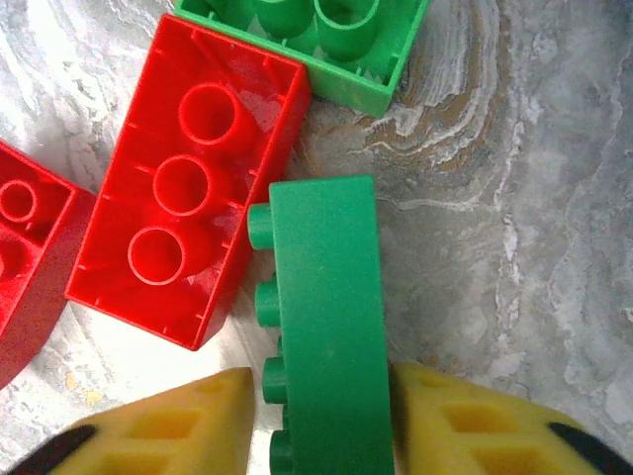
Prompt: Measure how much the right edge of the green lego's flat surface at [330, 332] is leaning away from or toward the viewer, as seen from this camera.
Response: 0°

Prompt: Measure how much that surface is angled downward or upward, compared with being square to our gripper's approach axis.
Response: 23° upward

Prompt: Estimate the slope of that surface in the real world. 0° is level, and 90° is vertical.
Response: 2°

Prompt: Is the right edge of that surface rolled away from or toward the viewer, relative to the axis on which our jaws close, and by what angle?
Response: 2° toward the viewer

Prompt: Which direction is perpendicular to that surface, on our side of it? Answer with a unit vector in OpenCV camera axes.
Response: x=-0.04, y=0.05, z=-1.00

